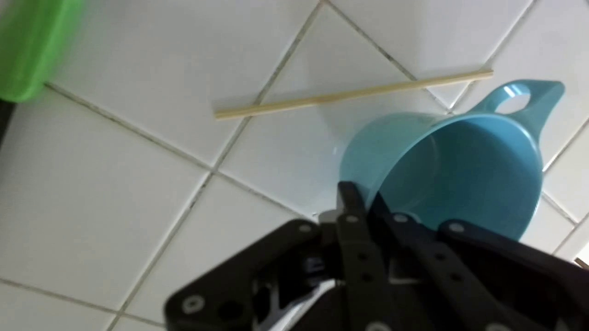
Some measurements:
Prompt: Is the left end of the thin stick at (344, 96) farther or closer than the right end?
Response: closer

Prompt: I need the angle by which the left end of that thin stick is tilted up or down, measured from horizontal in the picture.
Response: 9° down

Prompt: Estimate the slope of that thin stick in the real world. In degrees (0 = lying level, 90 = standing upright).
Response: 0°

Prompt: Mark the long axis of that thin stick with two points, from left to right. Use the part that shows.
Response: (214, 116) and (493, 72)

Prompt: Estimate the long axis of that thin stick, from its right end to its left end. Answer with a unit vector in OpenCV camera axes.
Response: [-0.96, 0.19, -0.20]

